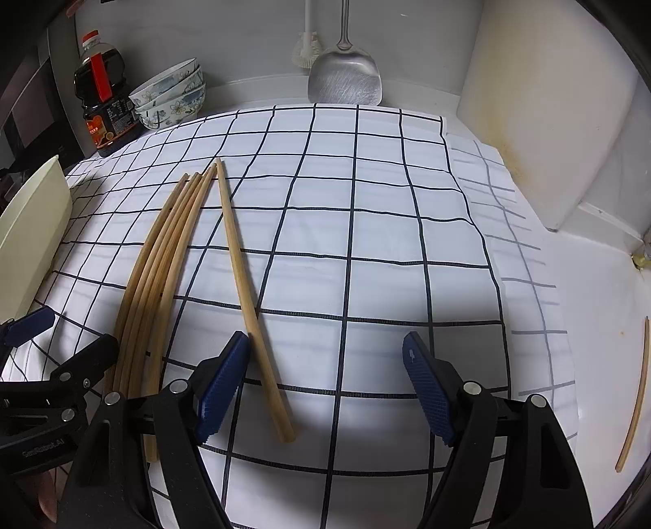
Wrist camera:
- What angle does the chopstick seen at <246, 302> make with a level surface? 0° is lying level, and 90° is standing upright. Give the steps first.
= Ends: lower <291, 441>; upper <220, 158>
Axis, upper to lower (right, down, forward): (0.37, 0.76, -0.53)
Up: (0.00, -0.57, -0.82)
Result: 0°
